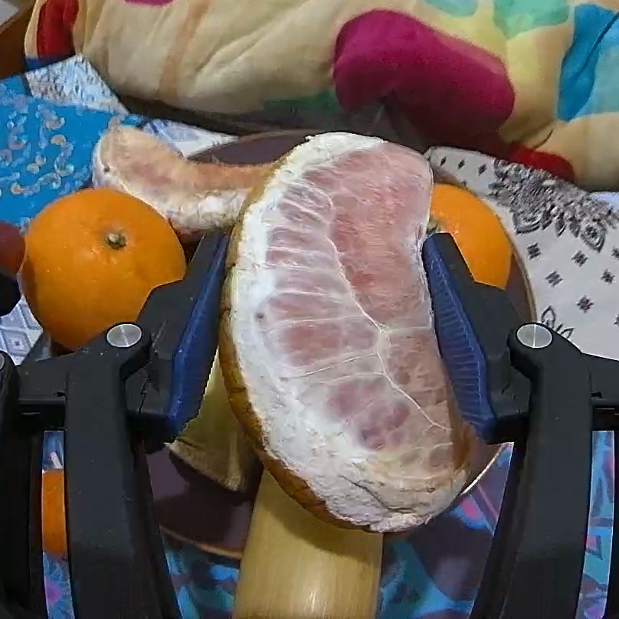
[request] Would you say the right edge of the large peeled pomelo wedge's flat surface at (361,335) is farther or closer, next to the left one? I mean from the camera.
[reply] Farther
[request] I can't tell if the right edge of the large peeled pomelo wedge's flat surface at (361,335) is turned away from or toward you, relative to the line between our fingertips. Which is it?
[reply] Away
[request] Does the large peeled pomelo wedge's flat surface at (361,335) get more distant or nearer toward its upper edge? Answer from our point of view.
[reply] More distant
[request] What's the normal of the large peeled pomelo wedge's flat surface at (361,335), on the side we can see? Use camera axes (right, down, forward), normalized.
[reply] x=0.27, y=-0.35, z=-0.90
